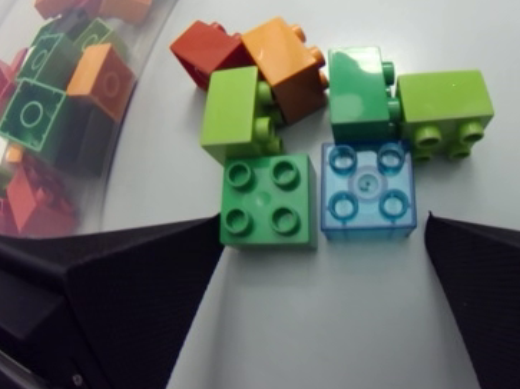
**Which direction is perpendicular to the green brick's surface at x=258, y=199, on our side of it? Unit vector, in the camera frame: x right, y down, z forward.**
x=-0.28, y=-0.25, z=-0.93

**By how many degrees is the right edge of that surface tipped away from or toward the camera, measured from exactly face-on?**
17 degrees toward

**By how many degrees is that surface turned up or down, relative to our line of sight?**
14 degrees up

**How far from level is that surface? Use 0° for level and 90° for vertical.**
1 degree

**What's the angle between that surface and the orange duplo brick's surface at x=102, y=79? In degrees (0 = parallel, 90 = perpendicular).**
85 degrees

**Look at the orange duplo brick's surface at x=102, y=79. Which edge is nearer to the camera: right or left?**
Left

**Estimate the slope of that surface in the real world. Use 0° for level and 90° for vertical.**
85 degrees

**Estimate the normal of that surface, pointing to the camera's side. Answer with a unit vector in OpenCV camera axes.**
x=0.97, y=0.07, z=-0.23

